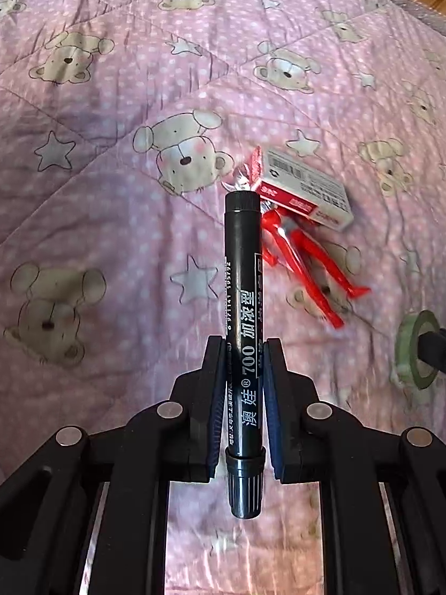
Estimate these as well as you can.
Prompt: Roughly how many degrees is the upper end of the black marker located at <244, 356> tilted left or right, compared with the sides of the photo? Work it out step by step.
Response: Ends: upper <240, 190>; lower <248, 518>
Result: left by 1°

